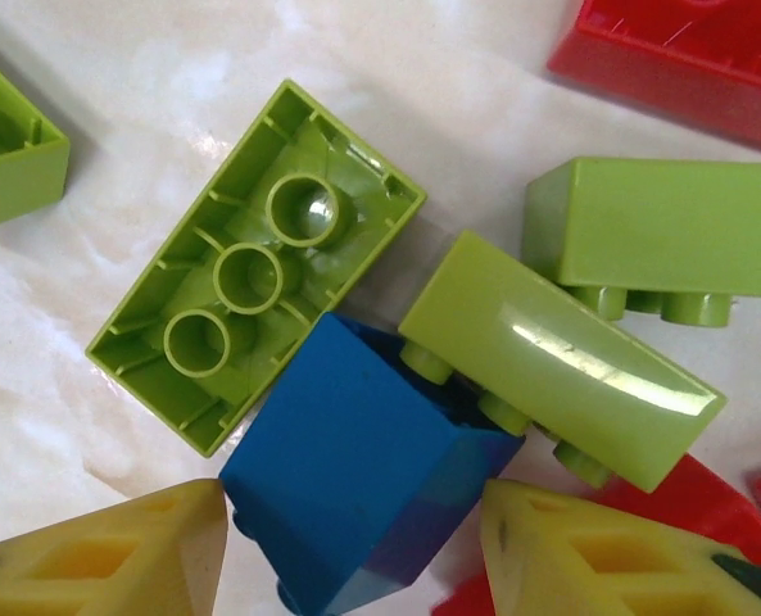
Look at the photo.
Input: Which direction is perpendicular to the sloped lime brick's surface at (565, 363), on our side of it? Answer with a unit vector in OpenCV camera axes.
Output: (-0.26, 0.12, -0.96)
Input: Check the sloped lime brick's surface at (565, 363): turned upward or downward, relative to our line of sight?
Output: Down
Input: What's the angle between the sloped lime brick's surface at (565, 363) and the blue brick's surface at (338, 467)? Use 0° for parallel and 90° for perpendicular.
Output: 17°
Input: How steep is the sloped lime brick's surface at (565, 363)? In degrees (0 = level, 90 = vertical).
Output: 12°
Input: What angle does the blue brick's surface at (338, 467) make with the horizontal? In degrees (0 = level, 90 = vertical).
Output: 25°
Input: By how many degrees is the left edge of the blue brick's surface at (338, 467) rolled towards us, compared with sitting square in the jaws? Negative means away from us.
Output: -27
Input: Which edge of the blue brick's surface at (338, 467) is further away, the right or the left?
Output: Left
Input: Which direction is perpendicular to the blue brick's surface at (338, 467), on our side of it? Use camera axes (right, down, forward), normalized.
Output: (-0.41, -0.13, -0.91)
